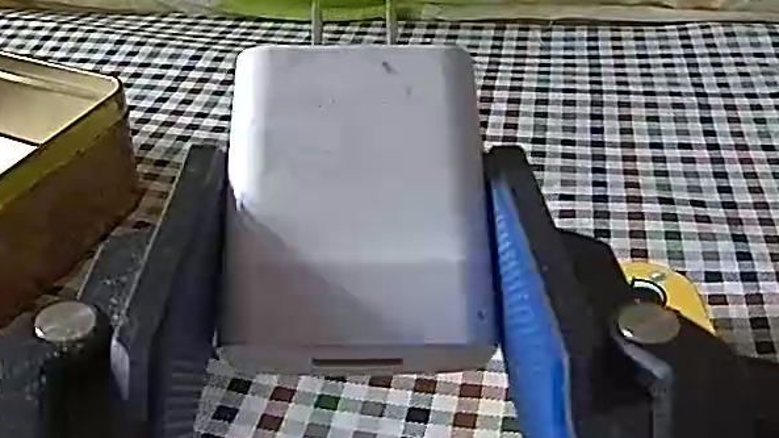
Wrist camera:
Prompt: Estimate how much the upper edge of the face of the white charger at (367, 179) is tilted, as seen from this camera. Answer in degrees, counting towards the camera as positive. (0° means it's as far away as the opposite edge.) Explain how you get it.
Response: Normal (right, down, forward): x=0.03, y=-0.37, z=-0.93
Result: -24

